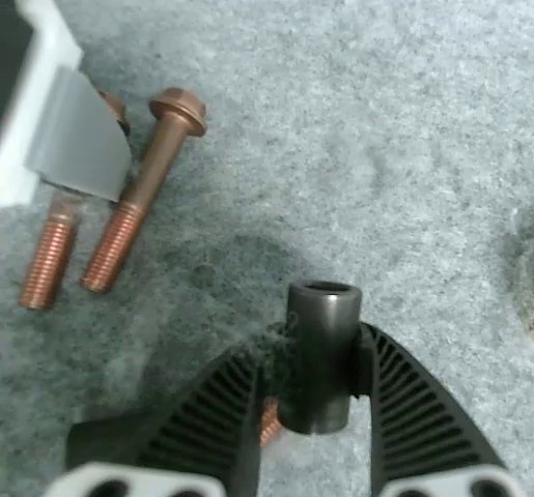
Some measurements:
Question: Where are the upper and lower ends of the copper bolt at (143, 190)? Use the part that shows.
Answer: (191, 93) and (92, 290)

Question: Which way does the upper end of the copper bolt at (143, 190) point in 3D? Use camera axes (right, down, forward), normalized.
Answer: (0.36, -0.91, 0.21)

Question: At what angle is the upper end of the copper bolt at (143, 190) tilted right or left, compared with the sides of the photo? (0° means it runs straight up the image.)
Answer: Right by 27 degrees

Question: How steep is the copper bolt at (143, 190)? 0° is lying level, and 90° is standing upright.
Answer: 6 degrees

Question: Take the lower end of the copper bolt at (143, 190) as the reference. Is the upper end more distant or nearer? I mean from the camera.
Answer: More distant

